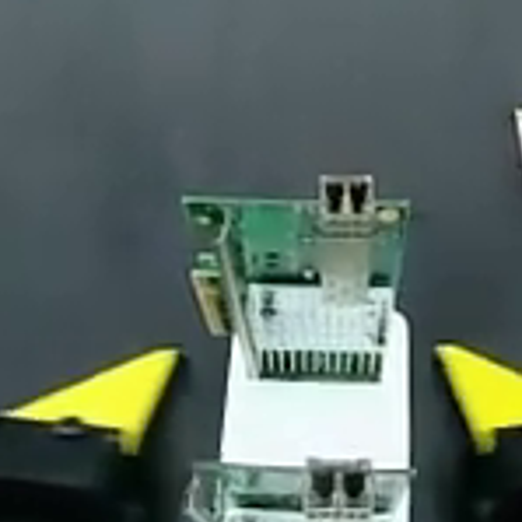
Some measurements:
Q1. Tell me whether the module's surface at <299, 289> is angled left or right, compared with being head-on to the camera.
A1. left

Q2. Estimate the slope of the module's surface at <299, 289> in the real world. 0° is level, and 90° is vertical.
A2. 90°

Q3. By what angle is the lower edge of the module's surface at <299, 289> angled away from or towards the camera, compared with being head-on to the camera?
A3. away by 64°

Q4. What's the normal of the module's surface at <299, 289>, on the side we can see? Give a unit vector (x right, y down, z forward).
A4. x=-0.15, y=0.87, z=-0.46

